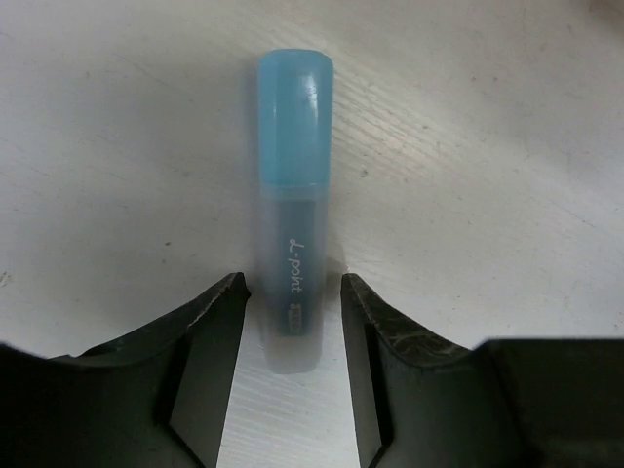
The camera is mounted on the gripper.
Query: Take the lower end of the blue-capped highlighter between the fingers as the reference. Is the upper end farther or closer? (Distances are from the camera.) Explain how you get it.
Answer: Ends: upper column 297, row 49; lower column 293, row 372
Axis, lower to upper (right, down, forward): [0.03, -0.93, -0.37]
Result: Closer.
